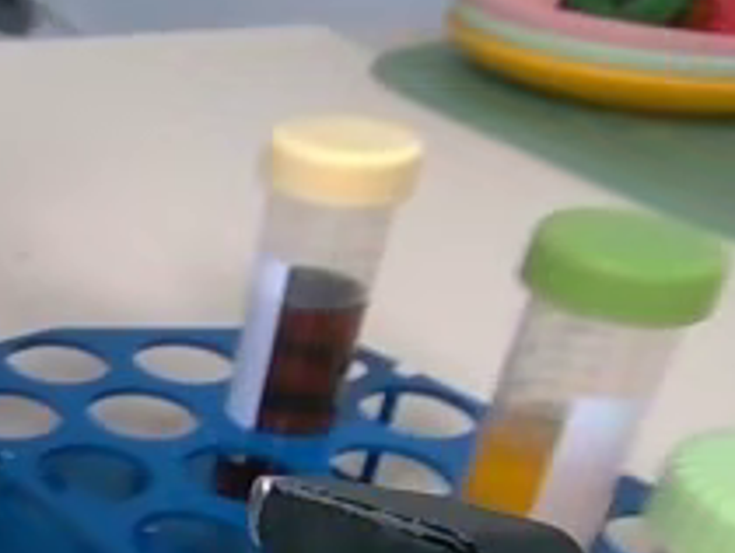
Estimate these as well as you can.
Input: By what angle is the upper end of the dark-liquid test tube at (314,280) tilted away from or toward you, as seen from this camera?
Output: Toward me by 22°.
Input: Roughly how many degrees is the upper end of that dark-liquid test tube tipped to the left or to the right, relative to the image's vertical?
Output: To the right by 13°.
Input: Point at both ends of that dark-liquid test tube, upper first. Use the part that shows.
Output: (351,117) and (277,434)
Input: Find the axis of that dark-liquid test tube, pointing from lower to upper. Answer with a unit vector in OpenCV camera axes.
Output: [0.19, -0.91, -0.37]
